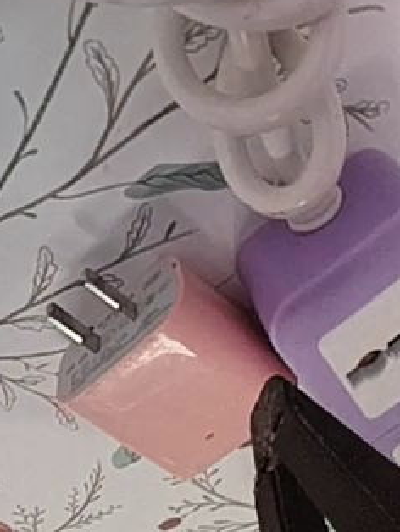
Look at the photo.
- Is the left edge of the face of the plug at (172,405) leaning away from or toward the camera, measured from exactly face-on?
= toward
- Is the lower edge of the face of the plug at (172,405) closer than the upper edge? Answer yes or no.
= no
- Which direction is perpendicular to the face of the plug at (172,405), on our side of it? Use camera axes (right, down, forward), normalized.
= [0.18, 0.47, -0.86]
